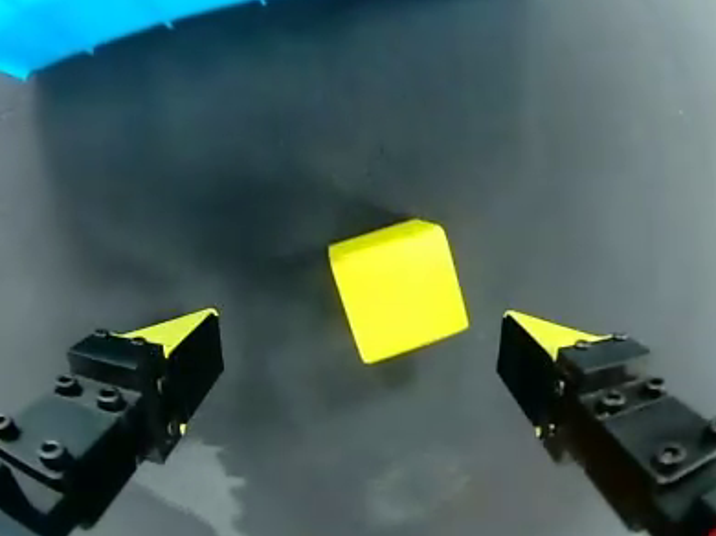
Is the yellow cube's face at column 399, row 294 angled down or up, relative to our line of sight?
down
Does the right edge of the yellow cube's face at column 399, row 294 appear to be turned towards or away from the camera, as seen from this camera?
away
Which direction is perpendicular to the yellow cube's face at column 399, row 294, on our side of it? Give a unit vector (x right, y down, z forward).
[0.08, 0.19, -0.98]
